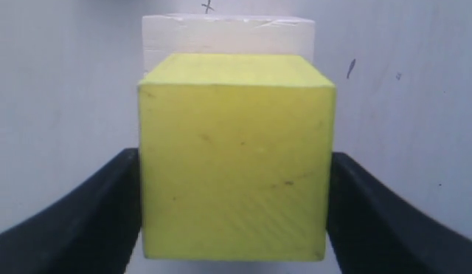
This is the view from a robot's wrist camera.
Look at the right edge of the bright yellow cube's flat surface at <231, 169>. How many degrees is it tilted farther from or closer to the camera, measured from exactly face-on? 0°
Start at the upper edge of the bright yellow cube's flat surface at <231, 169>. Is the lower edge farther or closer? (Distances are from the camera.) farther
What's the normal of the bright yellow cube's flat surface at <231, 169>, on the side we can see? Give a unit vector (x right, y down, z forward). x=0.01, y=0.33, z=-0.94
